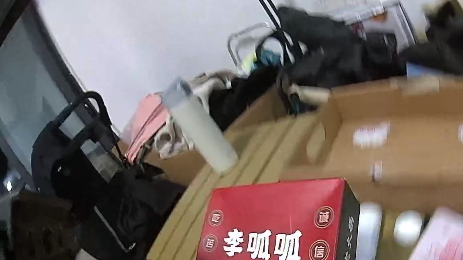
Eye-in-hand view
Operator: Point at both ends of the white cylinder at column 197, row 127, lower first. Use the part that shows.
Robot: column 229, row 169 and column 167, row 85
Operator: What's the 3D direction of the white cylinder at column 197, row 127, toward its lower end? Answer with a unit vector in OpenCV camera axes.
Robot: [0.53, 0.77, 0.34]
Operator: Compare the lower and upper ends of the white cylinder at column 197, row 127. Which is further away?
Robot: Lower.
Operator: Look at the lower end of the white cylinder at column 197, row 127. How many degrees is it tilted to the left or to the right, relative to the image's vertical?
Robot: 37 degrees right.
